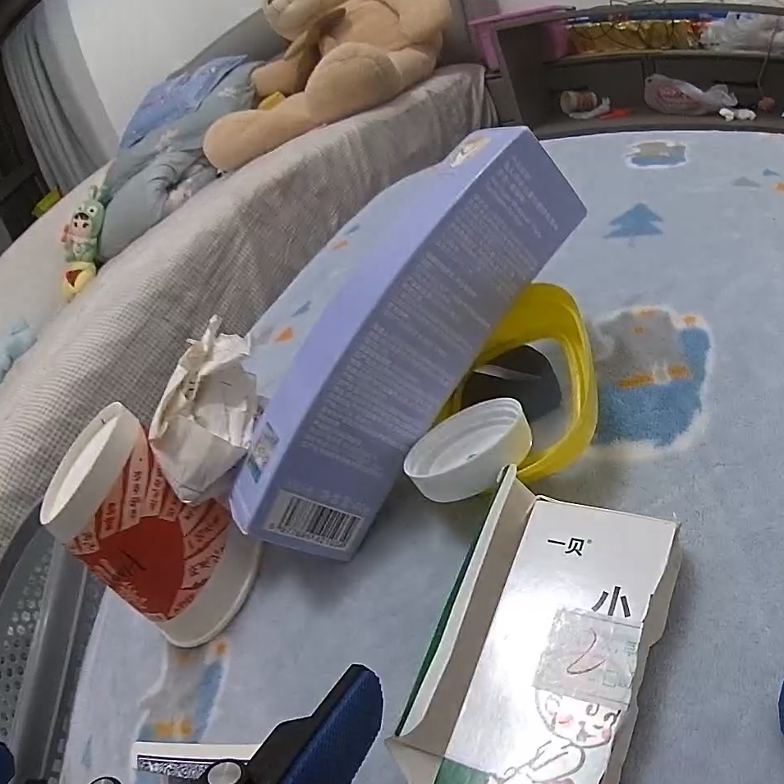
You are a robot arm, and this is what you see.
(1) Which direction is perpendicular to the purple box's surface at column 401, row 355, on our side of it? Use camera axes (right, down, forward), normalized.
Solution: [0.44, 0.32, -0.84]
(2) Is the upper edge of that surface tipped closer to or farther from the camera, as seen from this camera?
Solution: closer to the camera
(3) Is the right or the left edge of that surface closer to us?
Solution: the left edge
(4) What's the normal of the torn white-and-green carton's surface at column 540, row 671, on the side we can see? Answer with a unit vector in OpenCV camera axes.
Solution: [-0.41, -0.70, -0.58]
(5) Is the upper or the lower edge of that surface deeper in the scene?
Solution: the upper edge
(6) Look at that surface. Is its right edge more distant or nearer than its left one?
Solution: nearer
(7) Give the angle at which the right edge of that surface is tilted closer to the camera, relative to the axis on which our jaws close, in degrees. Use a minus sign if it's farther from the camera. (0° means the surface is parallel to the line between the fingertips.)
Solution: 8
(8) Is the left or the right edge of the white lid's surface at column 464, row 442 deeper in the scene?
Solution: the left edge
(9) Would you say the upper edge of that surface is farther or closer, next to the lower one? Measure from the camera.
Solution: farther
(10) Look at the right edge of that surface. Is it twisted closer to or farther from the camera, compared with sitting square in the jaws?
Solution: closer to the camera
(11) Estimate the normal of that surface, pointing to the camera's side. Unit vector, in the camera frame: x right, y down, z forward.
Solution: [-0.53, -0.79, -0.32]
